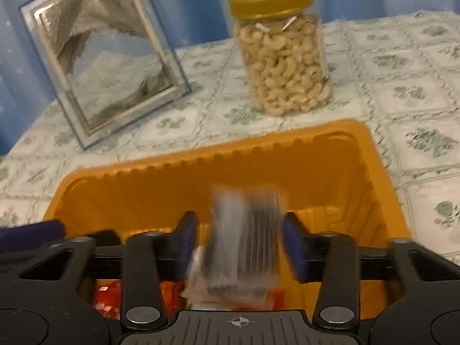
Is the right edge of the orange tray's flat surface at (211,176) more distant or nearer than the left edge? Nearer
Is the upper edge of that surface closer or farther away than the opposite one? Closer
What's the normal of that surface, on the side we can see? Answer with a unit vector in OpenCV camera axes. (-0.12, 0.50, -0.86)
